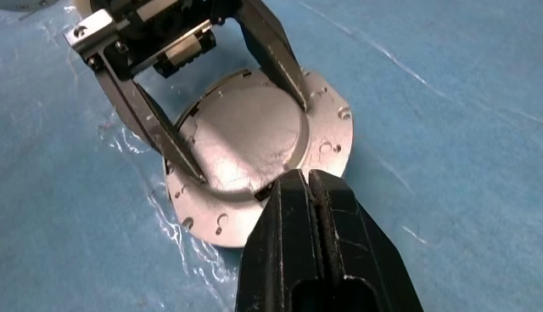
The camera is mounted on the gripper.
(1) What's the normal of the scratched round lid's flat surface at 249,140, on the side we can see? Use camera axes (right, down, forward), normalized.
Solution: [-0.24, -0.45, -0.86]
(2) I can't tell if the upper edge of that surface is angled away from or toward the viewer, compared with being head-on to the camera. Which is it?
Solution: away
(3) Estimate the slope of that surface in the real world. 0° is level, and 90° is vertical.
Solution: 6°
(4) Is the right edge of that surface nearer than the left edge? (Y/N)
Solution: Y
